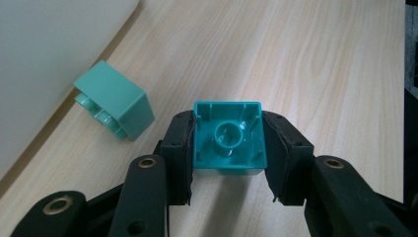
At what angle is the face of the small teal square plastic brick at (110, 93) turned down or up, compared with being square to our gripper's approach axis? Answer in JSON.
{"direction": "up", "degrees": 41}
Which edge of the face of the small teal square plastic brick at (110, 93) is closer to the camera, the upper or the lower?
lower
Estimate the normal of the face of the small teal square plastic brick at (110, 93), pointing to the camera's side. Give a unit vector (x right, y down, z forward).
[0.06, -0.40, -0.92]
